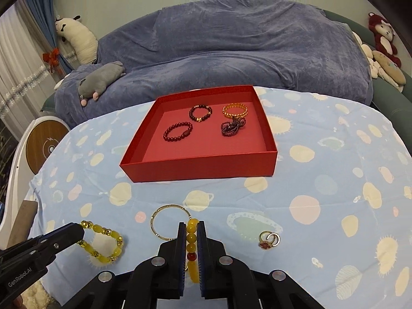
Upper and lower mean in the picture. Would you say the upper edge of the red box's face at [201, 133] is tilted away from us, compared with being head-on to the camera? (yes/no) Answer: yes
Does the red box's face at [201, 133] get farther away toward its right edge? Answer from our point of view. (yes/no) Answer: no
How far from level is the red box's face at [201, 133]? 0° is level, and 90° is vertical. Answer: 1°
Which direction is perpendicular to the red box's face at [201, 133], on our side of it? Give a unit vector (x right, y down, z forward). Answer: [-0.18, -0.70, -0.69]
